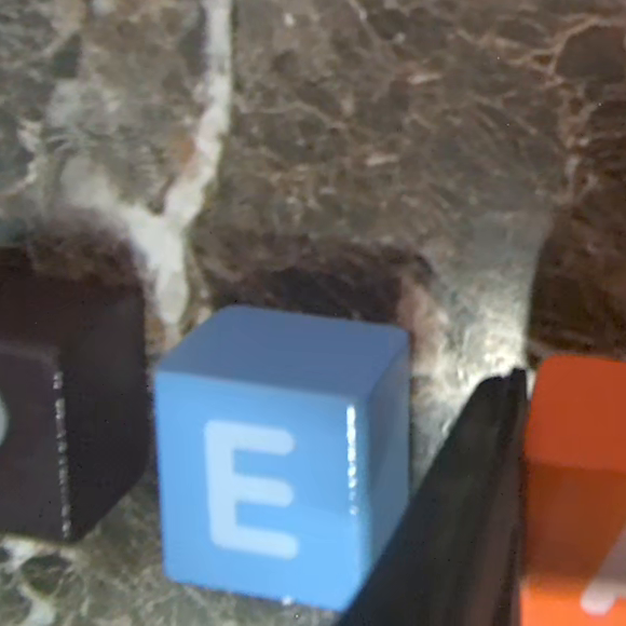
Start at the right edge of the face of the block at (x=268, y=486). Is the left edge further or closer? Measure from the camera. Further.
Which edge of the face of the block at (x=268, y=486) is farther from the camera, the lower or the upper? Lower.
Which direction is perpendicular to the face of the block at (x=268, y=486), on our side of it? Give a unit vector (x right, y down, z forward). [-0.44, 0.50, -0.75]
